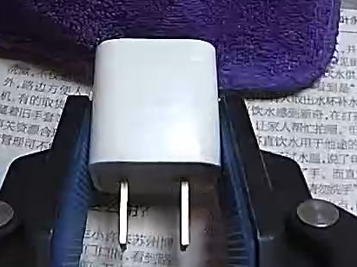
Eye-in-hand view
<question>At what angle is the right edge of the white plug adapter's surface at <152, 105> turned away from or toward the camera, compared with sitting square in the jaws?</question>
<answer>0 degrees</answer>
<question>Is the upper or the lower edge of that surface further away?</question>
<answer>The upper edge</answer>
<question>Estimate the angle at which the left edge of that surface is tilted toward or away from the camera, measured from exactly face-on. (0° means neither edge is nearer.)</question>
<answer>1 degree toward the camera</answer>
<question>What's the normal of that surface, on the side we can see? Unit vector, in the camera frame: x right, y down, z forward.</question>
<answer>(0.05, -0.33, -0.94)</answer>
